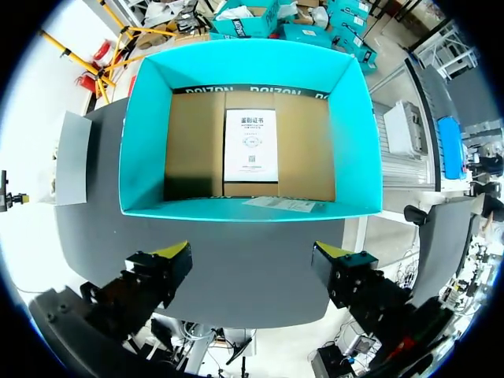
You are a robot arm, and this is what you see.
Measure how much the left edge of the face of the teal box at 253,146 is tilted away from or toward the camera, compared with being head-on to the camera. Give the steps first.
Normal (right, down, forward): (0.00, 0.04, -1.00)
Result: 0°.
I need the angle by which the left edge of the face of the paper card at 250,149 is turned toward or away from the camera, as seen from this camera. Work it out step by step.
Normal (right, down, forward): (0.00, 0.04, -1.00)
Result: 0°.
